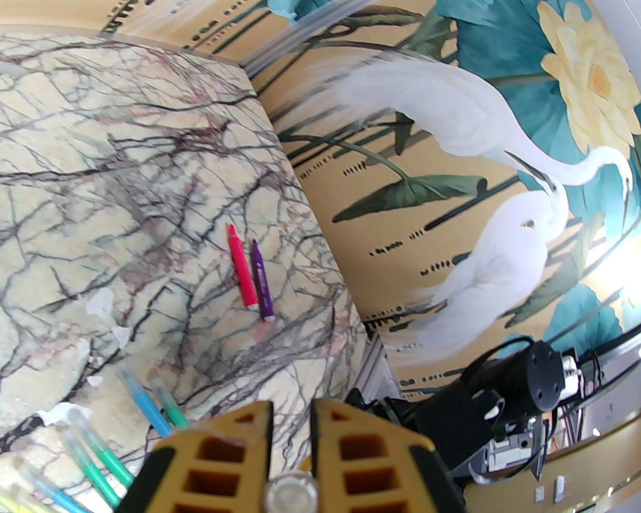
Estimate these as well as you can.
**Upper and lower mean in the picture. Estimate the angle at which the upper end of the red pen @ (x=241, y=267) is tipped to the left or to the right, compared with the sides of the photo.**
to the left by 16°

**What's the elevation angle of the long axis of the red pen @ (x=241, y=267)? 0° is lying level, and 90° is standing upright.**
1°

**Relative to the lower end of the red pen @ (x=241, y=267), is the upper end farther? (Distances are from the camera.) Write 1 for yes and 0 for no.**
1

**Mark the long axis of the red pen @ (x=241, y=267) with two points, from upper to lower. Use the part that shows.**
(x=230, y=223) and (x=254, y=310)

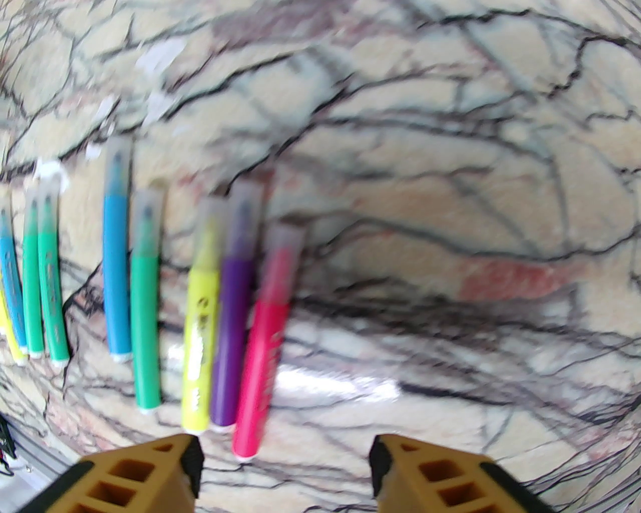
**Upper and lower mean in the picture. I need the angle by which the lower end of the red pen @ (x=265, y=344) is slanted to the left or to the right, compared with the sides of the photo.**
to the left by 11°

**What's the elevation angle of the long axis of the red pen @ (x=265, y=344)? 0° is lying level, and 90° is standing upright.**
3°

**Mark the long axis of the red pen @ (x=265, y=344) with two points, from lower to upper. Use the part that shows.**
(x=243, y=462) and (x=288, y=223)

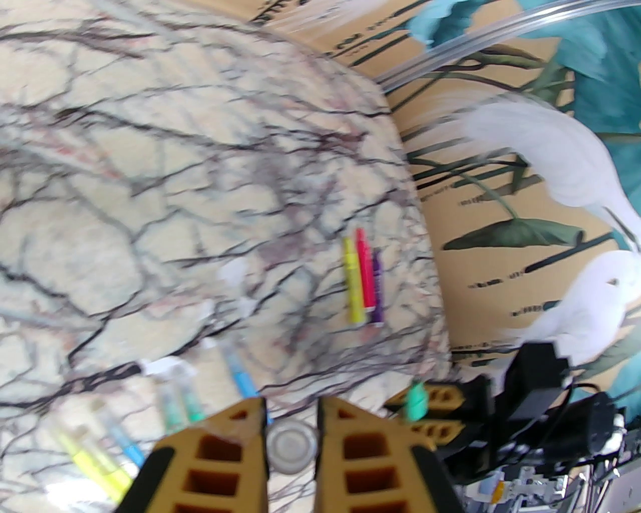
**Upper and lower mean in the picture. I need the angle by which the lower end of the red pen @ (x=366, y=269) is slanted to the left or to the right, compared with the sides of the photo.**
to the right by 8°

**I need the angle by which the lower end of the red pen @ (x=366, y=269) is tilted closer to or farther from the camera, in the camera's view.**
closer to the camera by 13°

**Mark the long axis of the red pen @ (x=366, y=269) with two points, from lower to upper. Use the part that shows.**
(x=371, y=311) and (x=360, y=227)

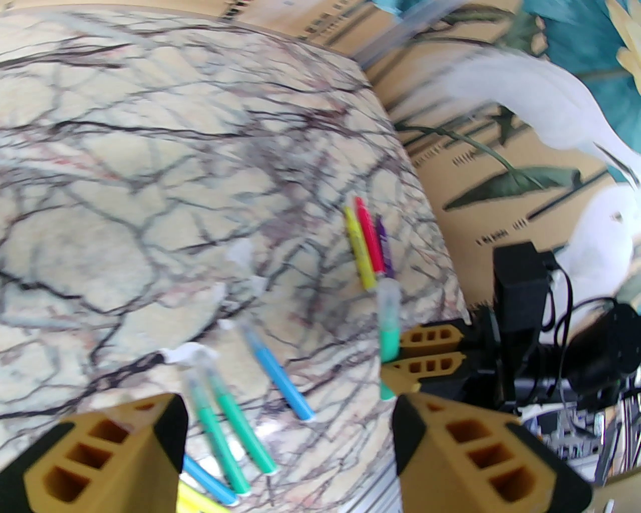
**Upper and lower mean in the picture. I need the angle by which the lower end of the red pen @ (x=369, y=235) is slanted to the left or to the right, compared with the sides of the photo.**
to the right by 17°

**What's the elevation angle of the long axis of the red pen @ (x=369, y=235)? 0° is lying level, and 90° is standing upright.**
4°

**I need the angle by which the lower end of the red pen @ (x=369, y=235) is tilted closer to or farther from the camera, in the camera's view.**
closer to the camera by 15°

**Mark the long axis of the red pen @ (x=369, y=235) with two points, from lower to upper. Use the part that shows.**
(x=381, y=273) and (x=357, y=196)

